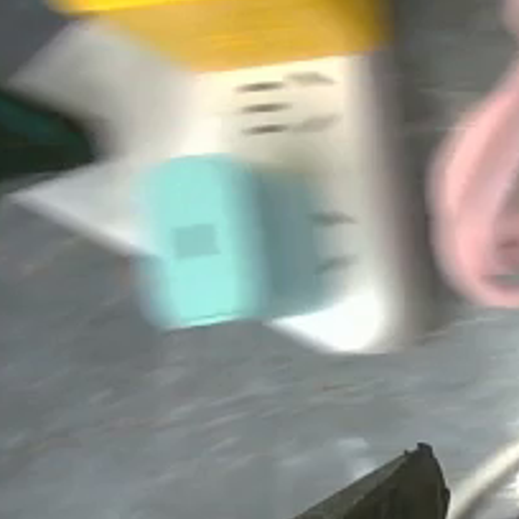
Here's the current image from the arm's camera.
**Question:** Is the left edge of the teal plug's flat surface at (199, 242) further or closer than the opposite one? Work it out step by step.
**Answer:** Normal (right, down, forward): x=-0.49, y=-0.04, z=-0.87
Result: further

